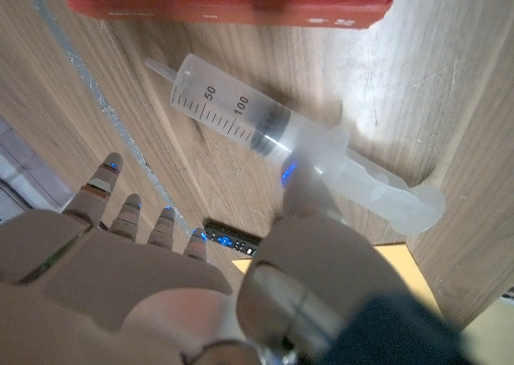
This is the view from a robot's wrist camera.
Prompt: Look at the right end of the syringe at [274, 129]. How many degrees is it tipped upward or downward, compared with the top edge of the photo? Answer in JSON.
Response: {"direction": "down", "degrees": 29}

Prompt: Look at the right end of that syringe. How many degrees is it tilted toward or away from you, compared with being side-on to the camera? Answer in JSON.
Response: {"direction": "away", "degrees": 16}

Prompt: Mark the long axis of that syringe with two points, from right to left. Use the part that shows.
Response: [437, 220] and [147, 58]

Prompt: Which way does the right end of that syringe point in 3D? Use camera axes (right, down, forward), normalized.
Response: [0.86, 0.46, 0.23]

